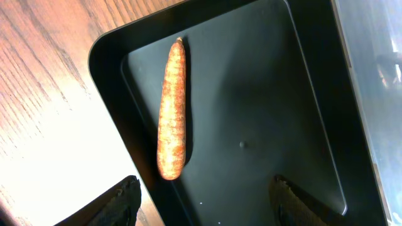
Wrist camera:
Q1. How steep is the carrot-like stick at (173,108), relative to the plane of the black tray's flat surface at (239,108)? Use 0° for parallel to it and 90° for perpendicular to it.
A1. 6°

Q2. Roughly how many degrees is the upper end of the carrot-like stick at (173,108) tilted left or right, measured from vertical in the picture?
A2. Right by 3°

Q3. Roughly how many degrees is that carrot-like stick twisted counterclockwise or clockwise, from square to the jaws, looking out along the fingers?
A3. Clockwise by 3°

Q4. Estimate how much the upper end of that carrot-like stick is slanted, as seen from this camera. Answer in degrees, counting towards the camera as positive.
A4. 3

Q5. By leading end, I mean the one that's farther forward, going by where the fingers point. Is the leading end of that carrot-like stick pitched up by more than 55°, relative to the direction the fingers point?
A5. Yes

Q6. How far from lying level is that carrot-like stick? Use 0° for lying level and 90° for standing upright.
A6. 6°

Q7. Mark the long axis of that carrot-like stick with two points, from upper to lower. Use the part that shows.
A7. (176,37) and (169,179)

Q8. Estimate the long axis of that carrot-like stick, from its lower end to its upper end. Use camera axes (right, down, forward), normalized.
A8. [0.06, -1.00, -0.06]

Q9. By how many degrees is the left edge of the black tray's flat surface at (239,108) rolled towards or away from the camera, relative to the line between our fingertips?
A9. Towards the camera by 2°

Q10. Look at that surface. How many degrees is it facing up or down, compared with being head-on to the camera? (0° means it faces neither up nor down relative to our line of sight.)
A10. Down by 9°

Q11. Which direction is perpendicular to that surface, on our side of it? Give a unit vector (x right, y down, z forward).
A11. [0.02, 0.17, -0.99]

